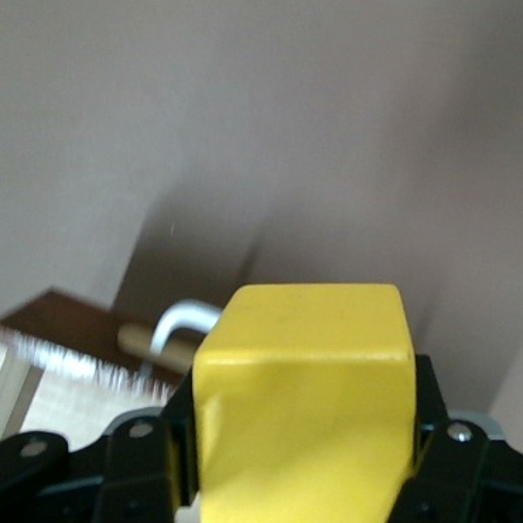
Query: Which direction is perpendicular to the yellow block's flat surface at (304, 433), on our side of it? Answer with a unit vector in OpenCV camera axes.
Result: (-0.21, 0.26, -0.94)
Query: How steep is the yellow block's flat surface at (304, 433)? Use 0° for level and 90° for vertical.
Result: 7°
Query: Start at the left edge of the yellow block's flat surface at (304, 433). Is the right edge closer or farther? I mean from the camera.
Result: closer
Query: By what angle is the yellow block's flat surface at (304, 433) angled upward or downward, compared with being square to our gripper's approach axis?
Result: 0°
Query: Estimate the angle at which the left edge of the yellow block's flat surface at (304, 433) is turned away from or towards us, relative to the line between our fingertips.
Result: 4° away
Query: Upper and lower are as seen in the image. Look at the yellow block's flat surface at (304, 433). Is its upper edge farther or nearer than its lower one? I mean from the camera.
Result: nearer
